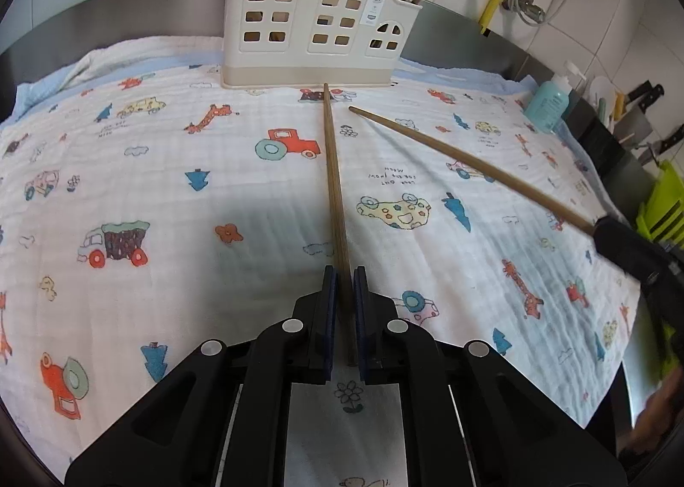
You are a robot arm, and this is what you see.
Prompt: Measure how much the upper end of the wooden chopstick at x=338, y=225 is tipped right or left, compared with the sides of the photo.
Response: 6 deg left

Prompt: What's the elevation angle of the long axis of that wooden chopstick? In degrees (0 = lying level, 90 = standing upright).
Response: 1 deg

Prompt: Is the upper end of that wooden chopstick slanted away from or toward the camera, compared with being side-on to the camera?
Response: away

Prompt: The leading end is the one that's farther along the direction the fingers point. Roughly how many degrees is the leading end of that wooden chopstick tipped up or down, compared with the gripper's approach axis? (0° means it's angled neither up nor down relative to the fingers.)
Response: 39 deg up

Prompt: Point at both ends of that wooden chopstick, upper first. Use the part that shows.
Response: x=325, y=83 and x=352, y=365

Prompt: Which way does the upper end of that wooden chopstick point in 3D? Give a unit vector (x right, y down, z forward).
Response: (-0.09, -0.88, 0.47)

